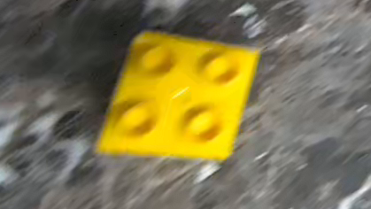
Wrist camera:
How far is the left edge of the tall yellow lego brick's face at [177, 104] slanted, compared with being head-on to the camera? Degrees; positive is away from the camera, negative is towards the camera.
-1

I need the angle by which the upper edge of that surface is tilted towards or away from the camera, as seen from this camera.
away by 2°

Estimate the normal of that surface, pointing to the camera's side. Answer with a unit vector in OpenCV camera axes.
x=0.02, y=-0.04, z=-1.00

